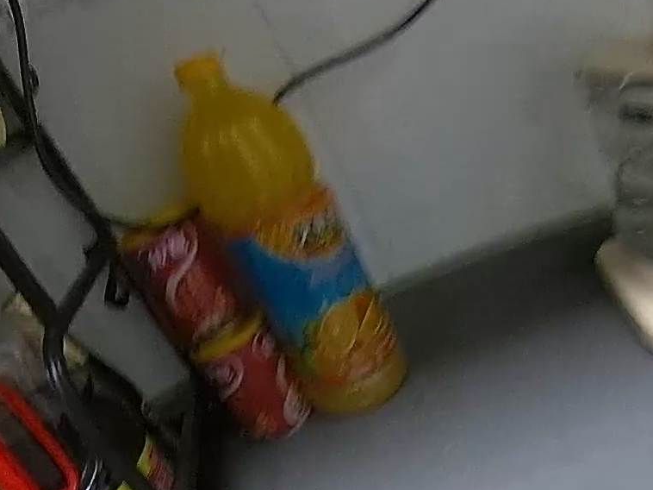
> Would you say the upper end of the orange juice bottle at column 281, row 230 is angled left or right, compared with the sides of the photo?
Left.
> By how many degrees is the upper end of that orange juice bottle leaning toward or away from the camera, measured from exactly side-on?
Toward by 12°.
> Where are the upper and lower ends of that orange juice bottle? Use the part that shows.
column 187, row 59 and column 373, row 407
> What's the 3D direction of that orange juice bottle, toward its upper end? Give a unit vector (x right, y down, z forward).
x=-0.43, y=-0.87, z=-0.24
